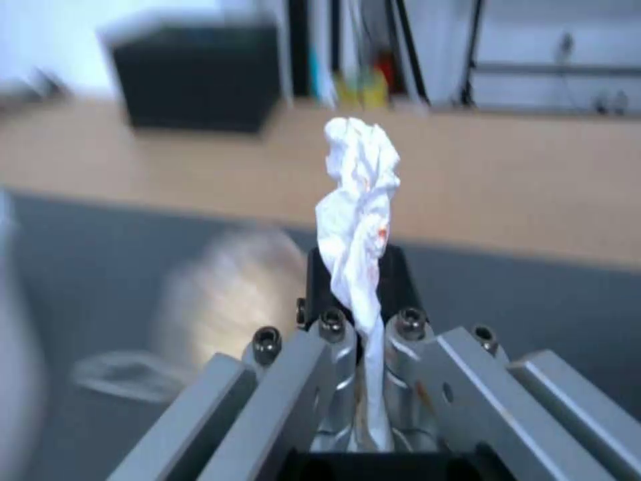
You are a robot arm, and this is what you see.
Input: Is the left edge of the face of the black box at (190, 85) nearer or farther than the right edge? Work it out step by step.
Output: Normal (right, down, forward): x=-0.15, y=0.57, z=-0.81
Result: Farther
